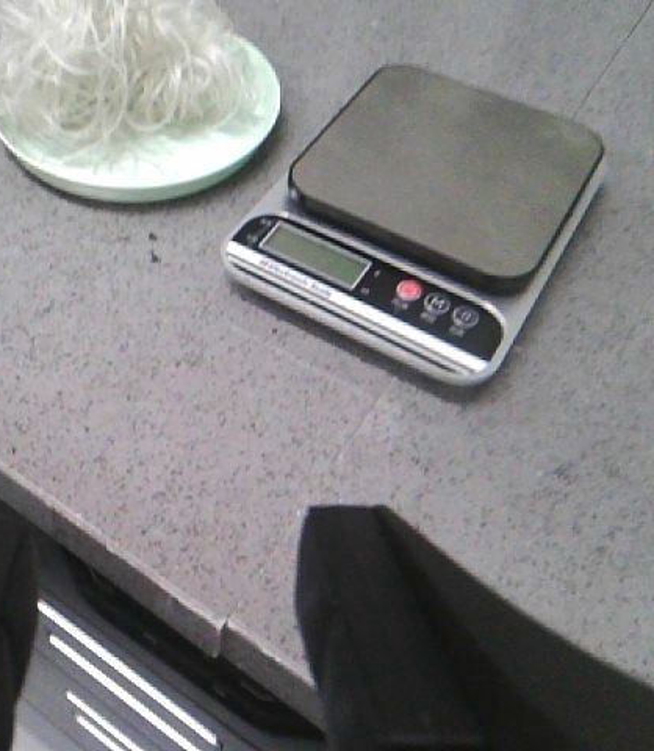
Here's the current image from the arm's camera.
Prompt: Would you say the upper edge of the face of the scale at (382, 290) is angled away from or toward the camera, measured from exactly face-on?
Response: away

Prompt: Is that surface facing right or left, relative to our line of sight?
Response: right

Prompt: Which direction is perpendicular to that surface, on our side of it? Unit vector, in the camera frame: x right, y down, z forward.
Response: [0.12, -0.51, -0.85]

